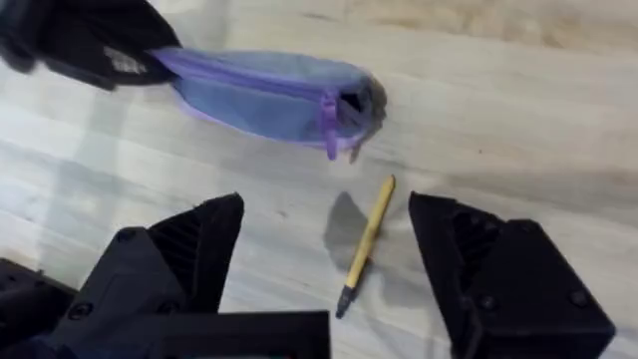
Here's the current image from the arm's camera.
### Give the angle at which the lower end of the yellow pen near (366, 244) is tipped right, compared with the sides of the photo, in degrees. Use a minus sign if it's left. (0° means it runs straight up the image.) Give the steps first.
Ends: lower (338, 317); upper (392, 175)
Result: -21

